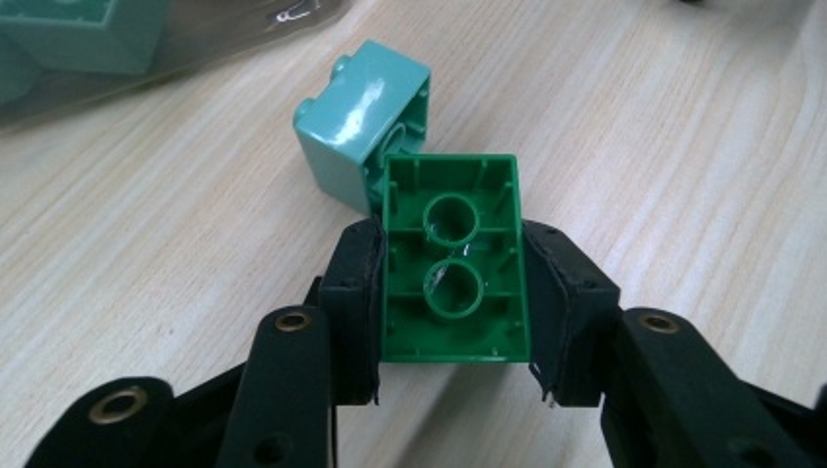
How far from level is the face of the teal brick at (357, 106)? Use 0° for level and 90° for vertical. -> 2°.
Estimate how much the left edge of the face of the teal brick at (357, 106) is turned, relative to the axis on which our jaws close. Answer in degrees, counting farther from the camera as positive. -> -1
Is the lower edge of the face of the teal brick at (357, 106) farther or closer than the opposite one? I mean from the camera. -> Closer.
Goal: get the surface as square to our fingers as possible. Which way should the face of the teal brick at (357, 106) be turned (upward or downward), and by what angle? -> Turn it downward by 37°.
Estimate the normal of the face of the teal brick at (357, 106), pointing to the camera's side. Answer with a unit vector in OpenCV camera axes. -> [0.03, -0.33, -0.94]
